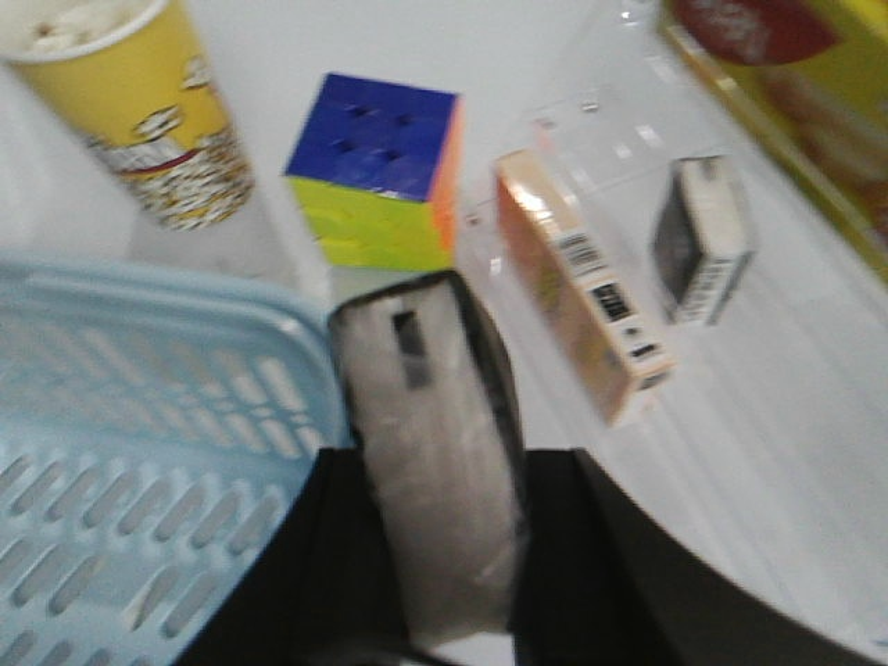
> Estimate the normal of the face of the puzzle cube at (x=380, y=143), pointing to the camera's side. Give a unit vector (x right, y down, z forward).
(-0.03, -0.45, -0.89)
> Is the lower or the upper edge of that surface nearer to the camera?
lower
